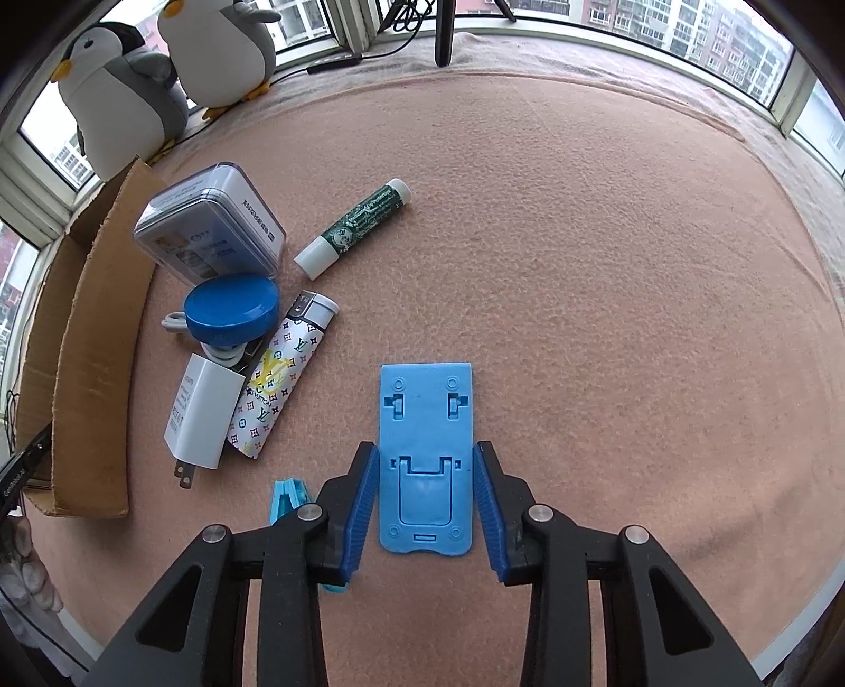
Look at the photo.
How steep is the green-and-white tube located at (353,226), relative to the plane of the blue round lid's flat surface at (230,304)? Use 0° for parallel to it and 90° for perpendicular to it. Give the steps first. Ends: left (302,270); right (407,186)
Axis, right to left (right, down, forward): (-0.71, 0.68, -0.15)
Other normal: (0.25, -0.73, -0.63)
Result: 36 degrees.
